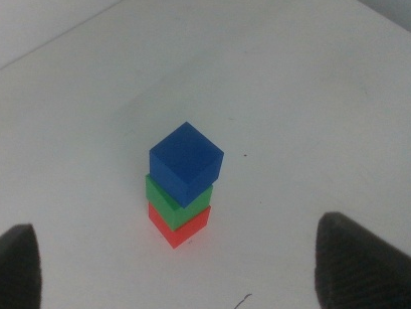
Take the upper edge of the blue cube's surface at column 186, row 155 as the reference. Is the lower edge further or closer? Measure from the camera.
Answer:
Closer.
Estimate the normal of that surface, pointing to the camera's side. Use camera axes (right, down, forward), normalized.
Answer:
[0.06, -0.47, -0.88]
